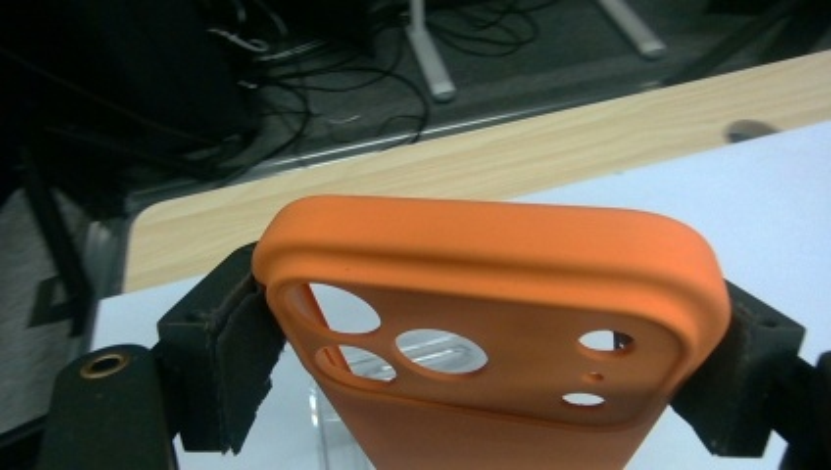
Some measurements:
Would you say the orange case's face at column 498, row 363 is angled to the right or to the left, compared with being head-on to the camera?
to the left
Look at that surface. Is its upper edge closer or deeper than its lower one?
closer
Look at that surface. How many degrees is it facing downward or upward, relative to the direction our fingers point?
downward by 26 deg
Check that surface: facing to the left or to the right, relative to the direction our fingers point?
to the left
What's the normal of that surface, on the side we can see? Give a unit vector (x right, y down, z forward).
[-0.20, 0.68, -0.70]
